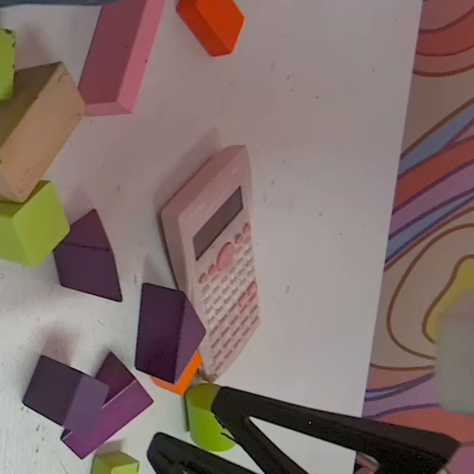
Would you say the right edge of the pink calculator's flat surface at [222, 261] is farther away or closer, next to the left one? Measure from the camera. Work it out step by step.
Normal (right, down, forward): (0.89, 0.18, -0.41)
Result: farther away
